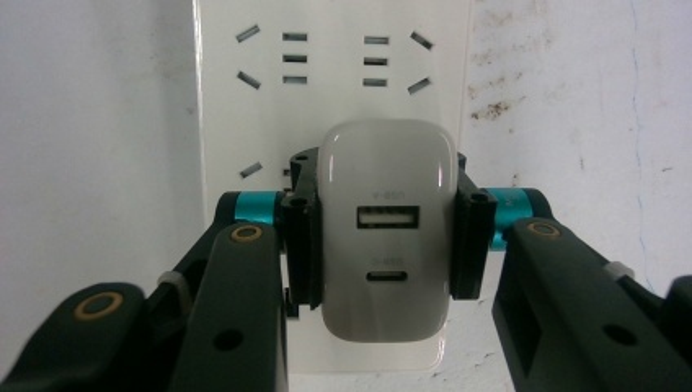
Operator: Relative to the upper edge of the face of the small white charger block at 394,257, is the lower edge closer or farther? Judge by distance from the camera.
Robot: farther
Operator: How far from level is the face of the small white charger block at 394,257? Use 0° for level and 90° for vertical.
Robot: 3 degrees
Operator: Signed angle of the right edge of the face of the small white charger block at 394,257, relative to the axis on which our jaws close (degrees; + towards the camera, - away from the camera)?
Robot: 0
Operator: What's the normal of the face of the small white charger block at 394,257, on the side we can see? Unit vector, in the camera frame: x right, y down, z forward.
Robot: (0.01, 0.23, -0.97)
